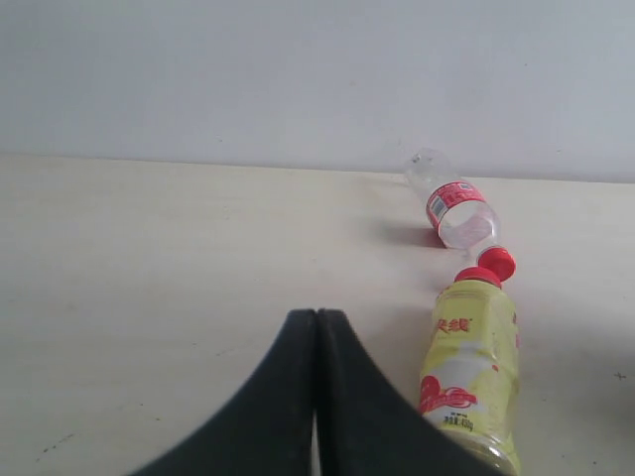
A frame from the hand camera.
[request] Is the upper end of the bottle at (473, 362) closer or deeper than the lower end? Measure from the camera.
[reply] deeper
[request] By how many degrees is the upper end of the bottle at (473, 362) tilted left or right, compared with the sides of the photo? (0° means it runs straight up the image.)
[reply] right by 3°
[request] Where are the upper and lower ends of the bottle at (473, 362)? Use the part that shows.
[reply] (477, 267) and (468, 469)
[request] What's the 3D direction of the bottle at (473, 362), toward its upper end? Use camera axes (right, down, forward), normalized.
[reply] [0.30, -0.49, 0.82]
